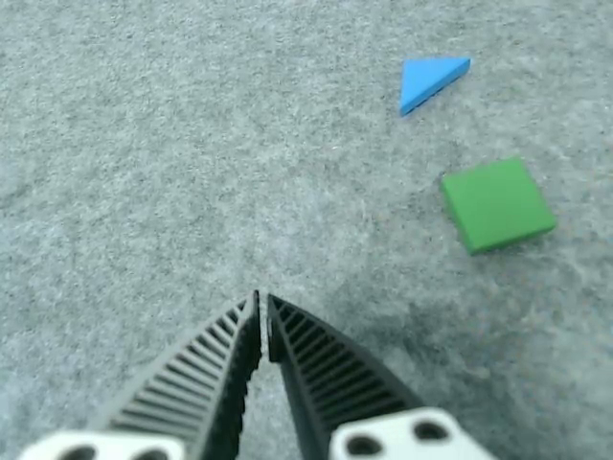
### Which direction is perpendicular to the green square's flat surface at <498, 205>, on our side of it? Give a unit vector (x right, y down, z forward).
x=-0.17, y=-0.40, z=-0.90

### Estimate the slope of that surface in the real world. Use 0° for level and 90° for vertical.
6 degrees

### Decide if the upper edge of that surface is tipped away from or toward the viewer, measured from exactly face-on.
Away

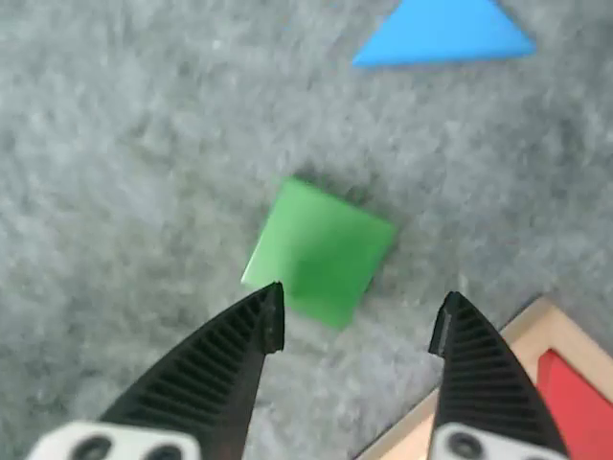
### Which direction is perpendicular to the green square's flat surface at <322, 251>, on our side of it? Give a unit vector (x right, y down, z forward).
x=-0.08, y=0.19, z=-0.98

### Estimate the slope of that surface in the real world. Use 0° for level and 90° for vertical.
4 degrees

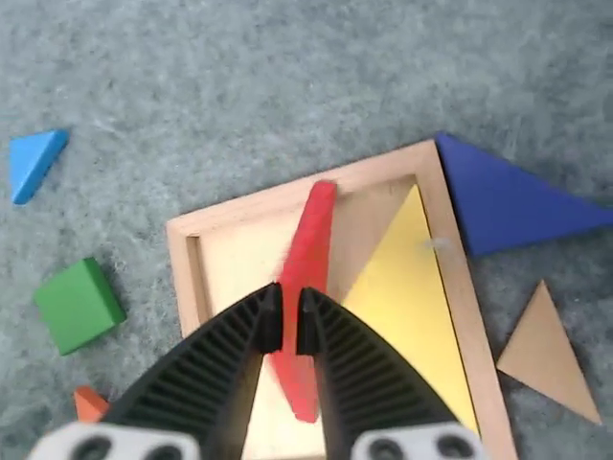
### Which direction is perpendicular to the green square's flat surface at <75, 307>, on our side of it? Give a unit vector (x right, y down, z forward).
x=-0.30, y=0.01, z=-0.95

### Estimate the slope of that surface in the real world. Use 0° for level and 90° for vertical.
6 degrees

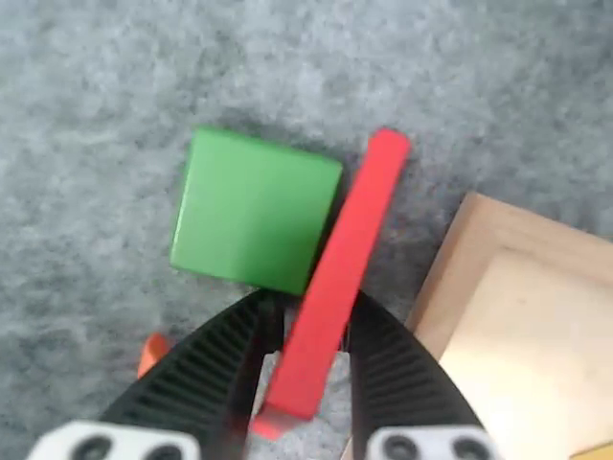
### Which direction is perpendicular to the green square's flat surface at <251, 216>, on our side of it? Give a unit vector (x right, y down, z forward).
x=-0.03, y=0.31, z=-0.95

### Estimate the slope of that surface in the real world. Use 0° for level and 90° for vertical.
4 degrees

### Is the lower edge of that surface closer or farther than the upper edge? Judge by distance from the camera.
Farther

